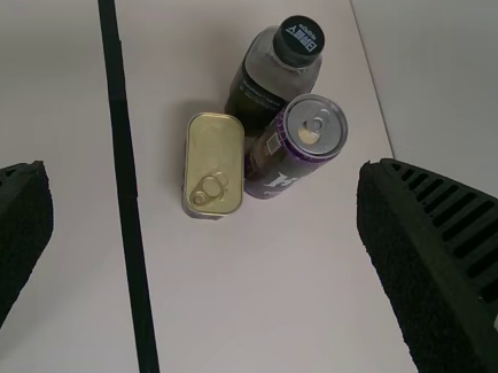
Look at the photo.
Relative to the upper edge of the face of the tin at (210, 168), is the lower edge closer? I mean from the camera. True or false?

True

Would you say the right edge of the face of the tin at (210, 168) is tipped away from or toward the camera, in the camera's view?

Away from the camera

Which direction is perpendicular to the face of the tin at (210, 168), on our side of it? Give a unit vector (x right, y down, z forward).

(0.22, -0.19, -0.96)

